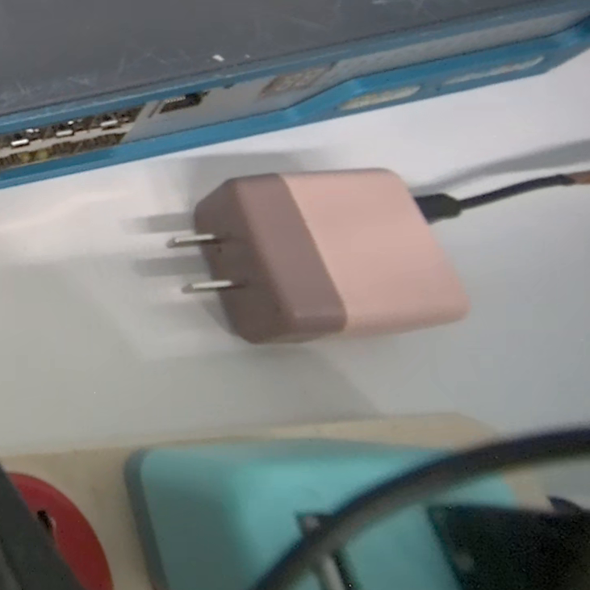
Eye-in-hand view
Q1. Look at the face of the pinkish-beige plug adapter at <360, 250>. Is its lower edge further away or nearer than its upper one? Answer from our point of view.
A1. Nearer

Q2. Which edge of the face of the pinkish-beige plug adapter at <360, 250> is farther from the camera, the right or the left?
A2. Right

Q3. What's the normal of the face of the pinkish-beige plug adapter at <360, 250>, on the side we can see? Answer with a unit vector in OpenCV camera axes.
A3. x=0.54, y=-0.27, z=-0.80

